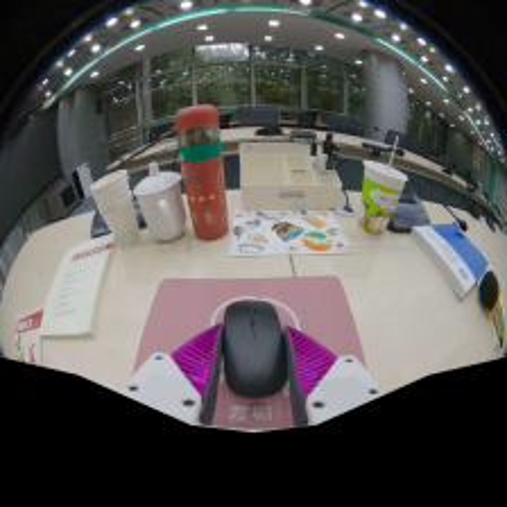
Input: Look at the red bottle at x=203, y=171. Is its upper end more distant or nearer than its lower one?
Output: Nearer.
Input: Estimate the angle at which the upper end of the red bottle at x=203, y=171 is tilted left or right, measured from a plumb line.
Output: 0°.
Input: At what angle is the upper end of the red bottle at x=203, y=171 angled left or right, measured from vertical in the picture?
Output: Left by 8°.
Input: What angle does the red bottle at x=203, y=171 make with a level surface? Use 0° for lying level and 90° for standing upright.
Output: 87°.
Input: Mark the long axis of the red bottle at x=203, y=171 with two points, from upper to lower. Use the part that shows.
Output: x=195, y=105 and x=214, y=239
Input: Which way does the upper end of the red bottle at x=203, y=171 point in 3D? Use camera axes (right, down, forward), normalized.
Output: [-0.05, -0.78, -0.62]
